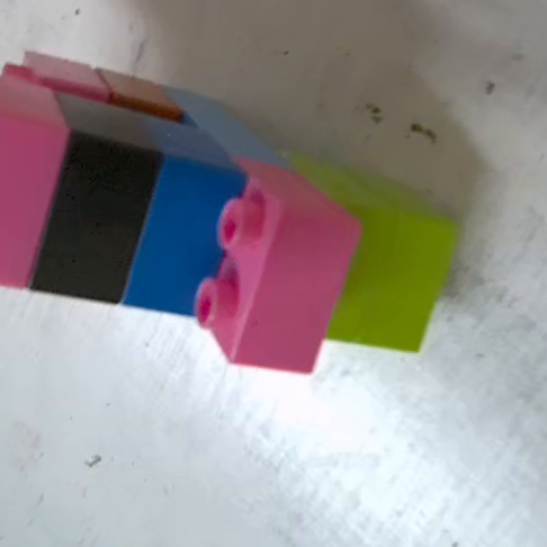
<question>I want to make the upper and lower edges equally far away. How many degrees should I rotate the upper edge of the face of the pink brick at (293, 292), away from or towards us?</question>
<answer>Turn it away from us by 31°.</answer>
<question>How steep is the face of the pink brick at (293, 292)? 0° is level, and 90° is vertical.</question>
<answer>49°.</answer>
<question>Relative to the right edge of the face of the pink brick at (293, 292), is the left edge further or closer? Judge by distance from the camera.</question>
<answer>Closer.</answer>
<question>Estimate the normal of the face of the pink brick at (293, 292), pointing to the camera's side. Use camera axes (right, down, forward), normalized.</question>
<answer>x=0.36, y=0.46, z=-0.81</answer>
